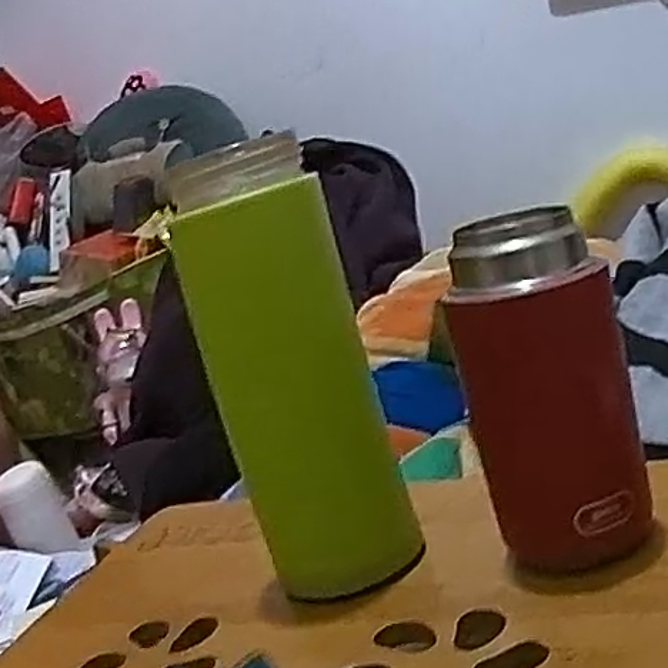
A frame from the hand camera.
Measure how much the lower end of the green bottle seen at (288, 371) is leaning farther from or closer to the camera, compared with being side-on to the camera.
farther from the camera by 12 degrees

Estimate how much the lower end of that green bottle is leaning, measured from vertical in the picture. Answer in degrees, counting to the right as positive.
18

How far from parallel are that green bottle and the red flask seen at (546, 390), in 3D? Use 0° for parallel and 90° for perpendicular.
5 degrees

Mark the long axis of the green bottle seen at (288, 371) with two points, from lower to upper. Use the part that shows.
(367, 589) and (223, 149)

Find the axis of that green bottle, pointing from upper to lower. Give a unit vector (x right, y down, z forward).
x=0.30, y=0.94, z=0.17

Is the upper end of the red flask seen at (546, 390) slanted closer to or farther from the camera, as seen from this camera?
closer to the camera

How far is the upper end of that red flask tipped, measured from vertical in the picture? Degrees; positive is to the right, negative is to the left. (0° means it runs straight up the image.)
-9

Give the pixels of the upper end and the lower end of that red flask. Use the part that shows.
(518, 211) and (577, 569)

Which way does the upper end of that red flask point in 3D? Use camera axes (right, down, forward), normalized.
x=-0.22, y=-0.96, z=-0.15

